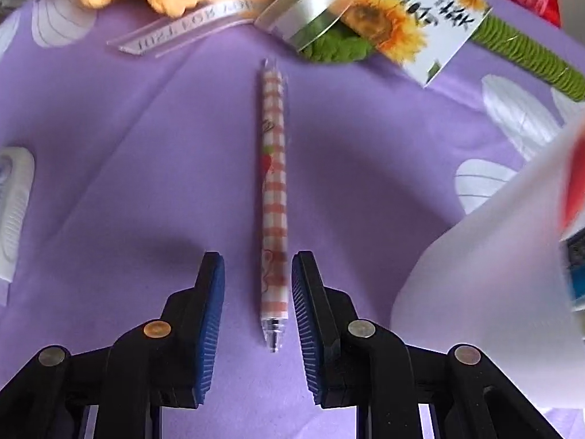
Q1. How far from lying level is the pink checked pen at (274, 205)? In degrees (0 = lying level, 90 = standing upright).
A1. 0 degrees

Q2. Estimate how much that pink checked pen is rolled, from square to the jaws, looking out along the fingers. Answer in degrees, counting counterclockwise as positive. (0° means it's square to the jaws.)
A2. -1

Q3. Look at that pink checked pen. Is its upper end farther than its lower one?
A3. yep

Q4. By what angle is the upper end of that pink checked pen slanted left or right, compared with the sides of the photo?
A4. 0 degrees

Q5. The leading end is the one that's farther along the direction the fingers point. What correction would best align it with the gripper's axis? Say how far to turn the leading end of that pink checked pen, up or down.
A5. turn it down by 47 degrees

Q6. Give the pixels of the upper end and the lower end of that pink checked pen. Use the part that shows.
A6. (272, 59) and (274, 351)

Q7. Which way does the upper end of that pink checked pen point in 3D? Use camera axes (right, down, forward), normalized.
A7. x=-0.03, y=-0.94, z=0.35

